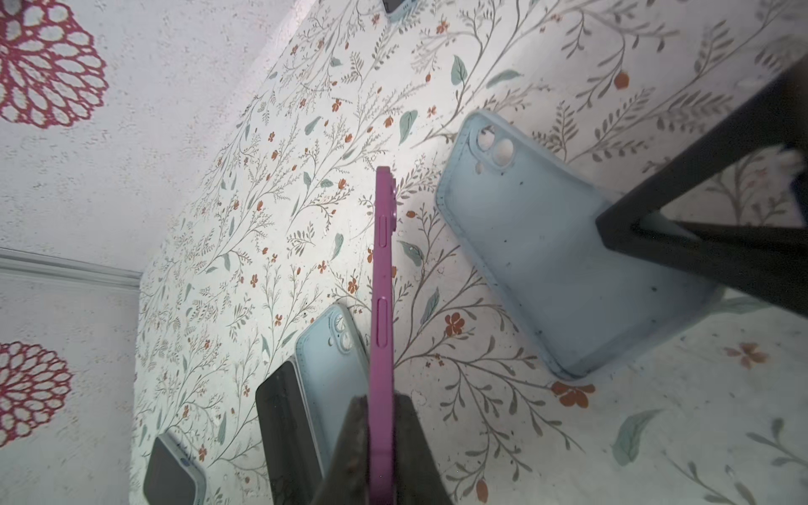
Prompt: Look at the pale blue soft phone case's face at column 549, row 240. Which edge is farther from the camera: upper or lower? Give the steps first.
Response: Normal (right, down, forward): [-0.59, -0.12, -0.80]
Result: upper

